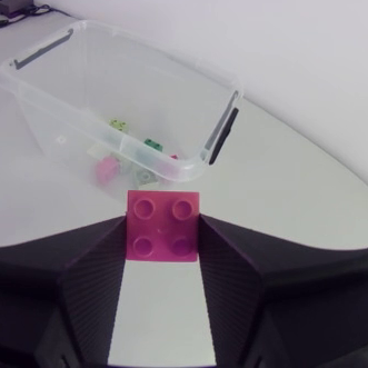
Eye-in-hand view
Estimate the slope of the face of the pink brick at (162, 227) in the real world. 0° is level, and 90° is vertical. 30 deg
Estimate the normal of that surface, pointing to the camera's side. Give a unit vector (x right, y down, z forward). x=0.08, y=-0.05, z=-1.00
